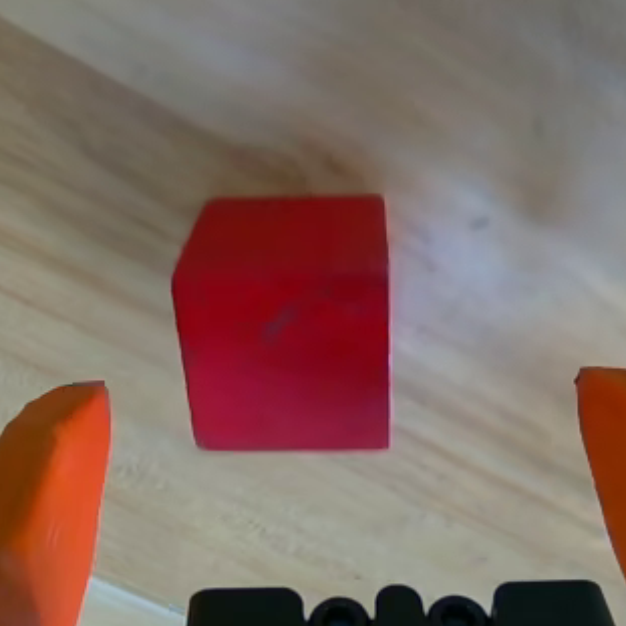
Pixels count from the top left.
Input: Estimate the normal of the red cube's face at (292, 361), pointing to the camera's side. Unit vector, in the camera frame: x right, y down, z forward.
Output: [-0.06, 0.48, -0.87]
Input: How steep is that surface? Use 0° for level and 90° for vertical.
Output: 2°
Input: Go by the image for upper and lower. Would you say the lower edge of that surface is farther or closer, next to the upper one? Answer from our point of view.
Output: Farther
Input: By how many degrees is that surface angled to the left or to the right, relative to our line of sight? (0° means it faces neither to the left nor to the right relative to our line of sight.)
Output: 6° to the left
